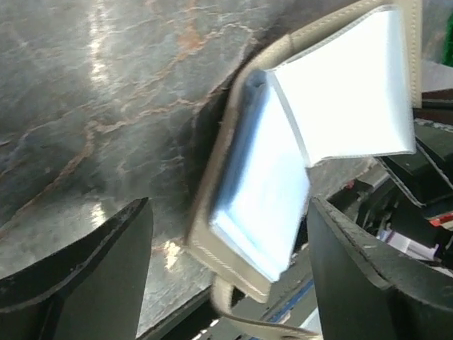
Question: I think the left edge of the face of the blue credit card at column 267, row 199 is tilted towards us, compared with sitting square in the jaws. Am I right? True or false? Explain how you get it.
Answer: Normal (right, down, forward): [0.83, 0.19, -0.52]
Line between the fingertips: [1.00, 0.00, -0.01]
Result: True.

